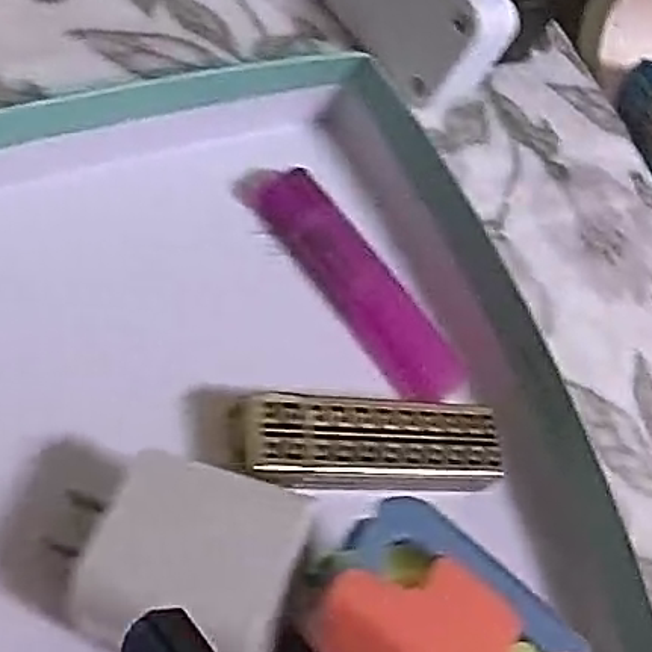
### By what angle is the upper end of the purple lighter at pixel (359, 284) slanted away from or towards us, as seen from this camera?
away from us by 4 degrees

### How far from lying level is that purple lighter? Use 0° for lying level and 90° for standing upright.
1 degree

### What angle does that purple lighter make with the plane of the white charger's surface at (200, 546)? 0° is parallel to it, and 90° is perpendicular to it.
26 degrees

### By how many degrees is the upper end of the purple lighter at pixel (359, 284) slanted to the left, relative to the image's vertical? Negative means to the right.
38

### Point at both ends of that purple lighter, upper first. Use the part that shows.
(263, 170) and (447, 404)

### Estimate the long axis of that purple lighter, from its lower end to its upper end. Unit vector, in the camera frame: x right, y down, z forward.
[-0.63, -0.77, 0.06]

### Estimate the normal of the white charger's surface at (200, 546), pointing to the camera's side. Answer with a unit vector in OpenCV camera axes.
[-0.02, -0.61, -0.79]

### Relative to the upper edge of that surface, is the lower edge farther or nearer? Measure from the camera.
nearer

